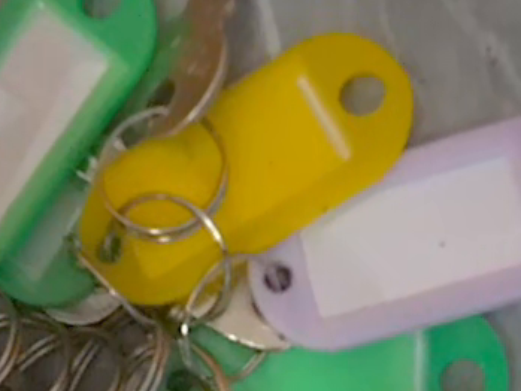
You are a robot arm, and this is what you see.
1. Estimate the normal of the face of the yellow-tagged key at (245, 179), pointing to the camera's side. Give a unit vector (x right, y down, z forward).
(-0.09, -0.21, -0.97)
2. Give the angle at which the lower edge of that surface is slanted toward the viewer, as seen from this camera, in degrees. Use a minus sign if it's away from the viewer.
13
